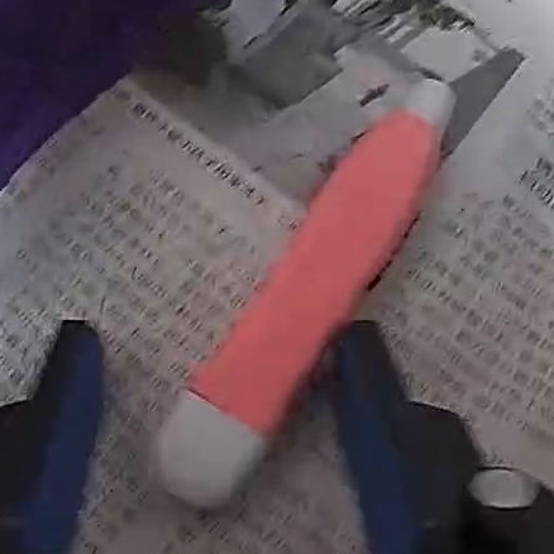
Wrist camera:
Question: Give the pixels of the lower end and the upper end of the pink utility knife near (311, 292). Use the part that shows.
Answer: (171, 494) and (442, 84)

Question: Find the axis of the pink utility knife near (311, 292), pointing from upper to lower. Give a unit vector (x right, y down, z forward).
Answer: x=-0.53, y=0.77, z=-0.37

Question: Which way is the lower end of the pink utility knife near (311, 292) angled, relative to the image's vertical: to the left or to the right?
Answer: left

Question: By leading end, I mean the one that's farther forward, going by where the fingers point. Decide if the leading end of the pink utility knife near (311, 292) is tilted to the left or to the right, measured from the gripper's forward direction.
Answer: right

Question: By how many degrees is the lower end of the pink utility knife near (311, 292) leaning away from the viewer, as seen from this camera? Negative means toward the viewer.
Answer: -24

